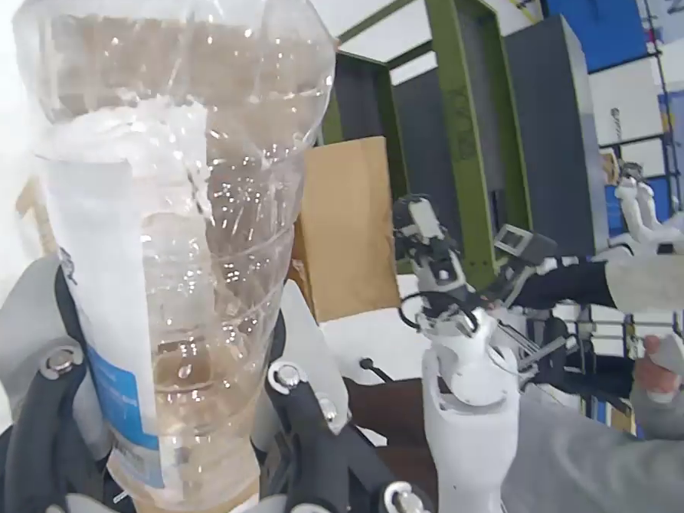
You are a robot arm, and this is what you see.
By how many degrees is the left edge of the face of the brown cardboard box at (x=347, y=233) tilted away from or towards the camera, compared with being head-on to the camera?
Towards by 31 deg.
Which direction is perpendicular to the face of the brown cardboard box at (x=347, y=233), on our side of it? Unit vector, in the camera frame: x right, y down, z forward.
[0.50, 0.04, -0.87]
